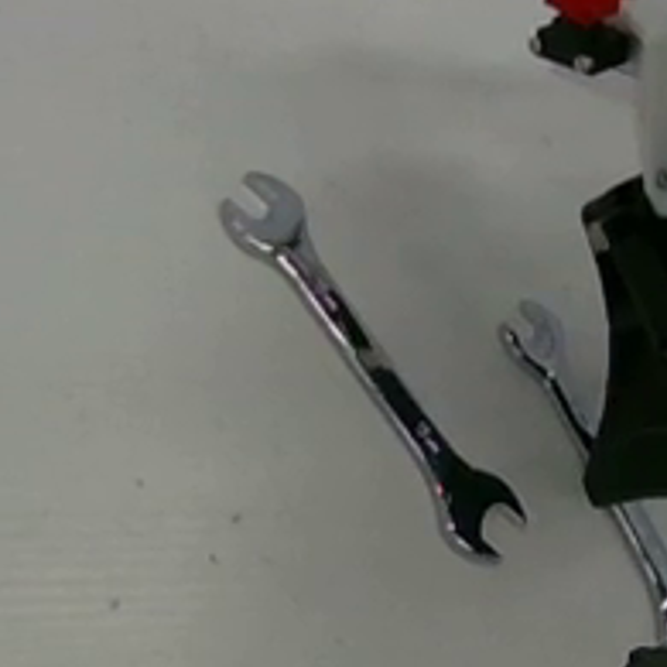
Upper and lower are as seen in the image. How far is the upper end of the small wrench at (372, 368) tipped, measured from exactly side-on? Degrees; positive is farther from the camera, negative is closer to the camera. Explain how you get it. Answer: Ends: upper (238, 180); lower (504, 554)
Axis, lower to upper (right, down, forward): x=-0.58, y=-0.81, z=0.09
Result: 3
